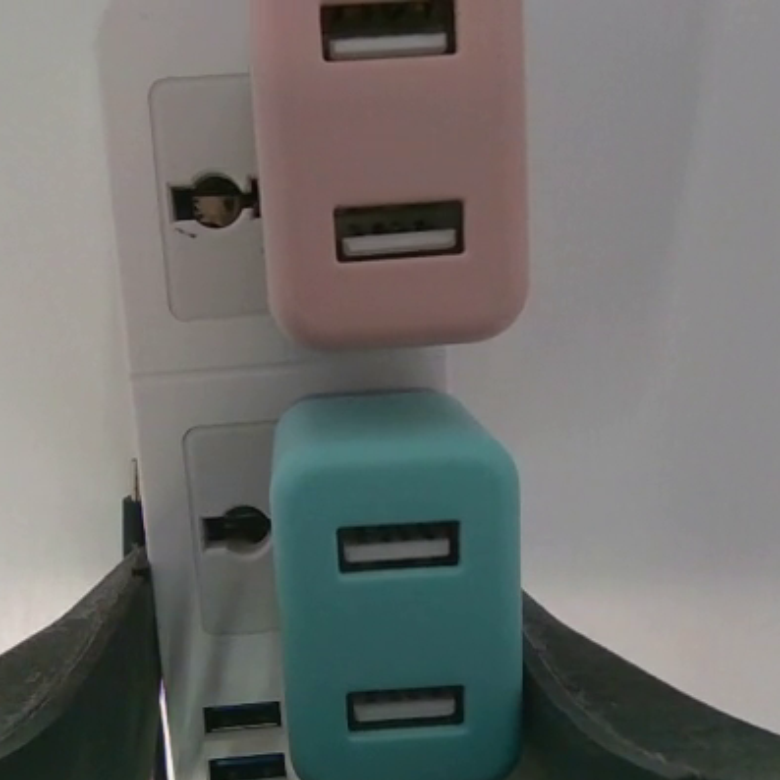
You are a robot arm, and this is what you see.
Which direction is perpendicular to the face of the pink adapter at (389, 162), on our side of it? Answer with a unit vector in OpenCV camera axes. (0.12, 0.15, -0.98)
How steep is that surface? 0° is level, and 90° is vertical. 1 degree
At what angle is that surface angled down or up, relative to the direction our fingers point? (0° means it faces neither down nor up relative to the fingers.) 37 degrees up
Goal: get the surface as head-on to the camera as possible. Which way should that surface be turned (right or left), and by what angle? Turn it 7 degrees left
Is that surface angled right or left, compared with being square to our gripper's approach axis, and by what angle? 3 degrees right
